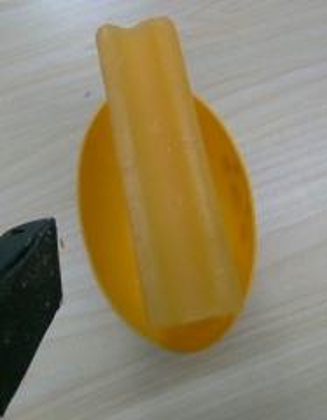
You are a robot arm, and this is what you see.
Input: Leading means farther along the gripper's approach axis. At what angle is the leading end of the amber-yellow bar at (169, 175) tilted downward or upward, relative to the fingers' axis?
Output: 60° up.
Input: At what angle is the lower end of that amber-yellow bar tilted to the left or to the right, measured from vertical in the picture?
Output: 14° right.
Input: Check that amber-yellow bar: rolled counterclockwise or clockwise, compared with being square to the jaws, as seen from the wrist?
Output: CCW.
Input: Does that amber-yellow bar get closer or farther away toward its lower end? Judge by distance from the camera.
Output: Closer.
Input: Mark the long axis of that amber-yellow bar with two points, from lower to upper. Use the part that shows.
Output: (206, 320) and (129, 19)
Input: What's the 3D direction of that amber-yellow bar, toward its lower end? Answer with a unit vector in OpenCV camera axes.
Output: x=0.24, y=0.95, z=-0.20
